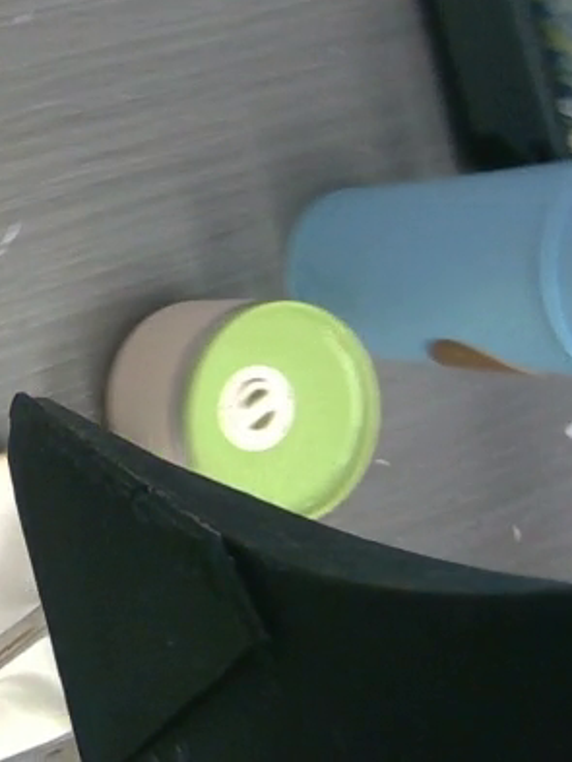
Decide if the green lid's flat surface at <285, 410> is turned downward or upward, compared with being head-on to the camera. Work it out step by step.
Normal (right, down, forward): [0.67, 0.13, -0.73]
Result: down
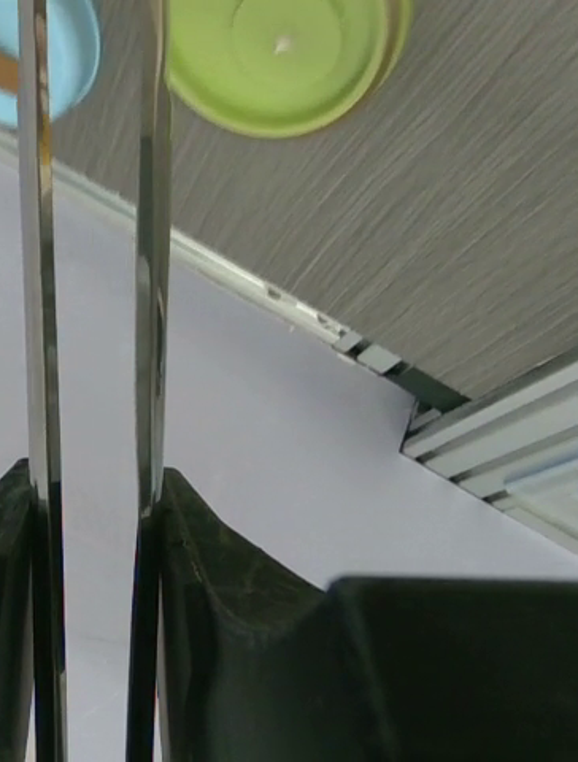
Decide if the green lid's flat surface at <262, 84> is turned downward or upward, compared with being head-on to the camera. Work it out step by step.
Normal (right, down, forward): [-0.34, 0.77, -0.54]
Result: down
